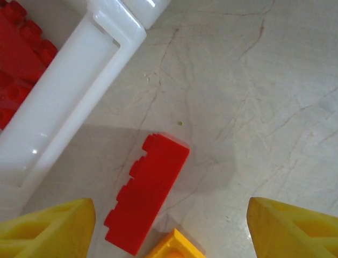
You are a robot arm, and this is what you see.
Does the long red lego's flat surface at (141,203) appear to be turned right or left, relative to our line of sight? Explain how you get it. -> Normal (right, down, forward): (-0.09, 0.04, -0.99)
Result: Left.
